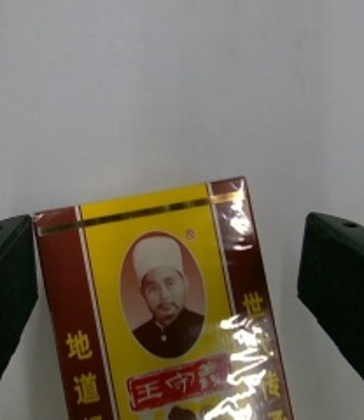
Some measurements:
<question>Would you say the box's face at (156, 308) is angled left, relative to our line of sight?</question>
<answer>no</answer>
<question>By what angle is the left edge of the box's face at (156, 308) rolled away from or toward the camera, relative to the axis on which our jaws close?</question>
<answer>7° toward</answer>
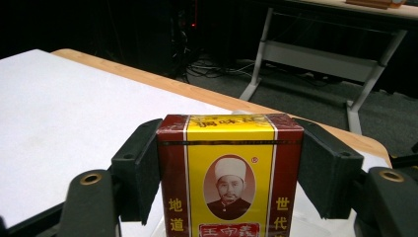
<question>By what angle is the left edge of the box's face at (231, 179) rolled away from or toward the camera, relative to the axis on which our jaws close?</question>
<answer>0°</answer>
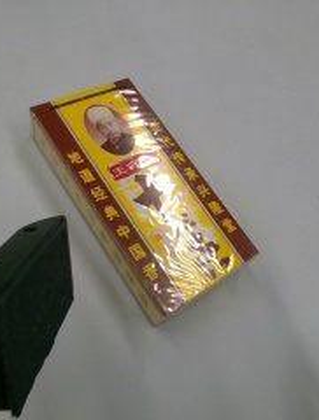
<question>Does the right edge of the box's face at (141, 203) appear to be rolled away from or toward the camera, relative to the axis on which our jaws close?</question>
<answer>away</answer>
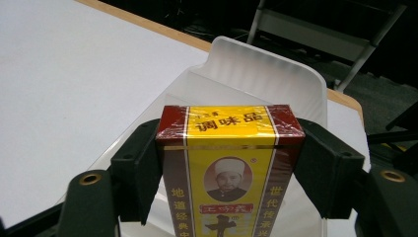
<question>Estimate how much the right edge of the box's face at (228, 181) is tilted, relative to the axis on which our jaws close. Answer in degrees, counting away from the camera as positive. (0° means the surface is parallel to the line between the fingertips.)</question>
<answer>1</answer>
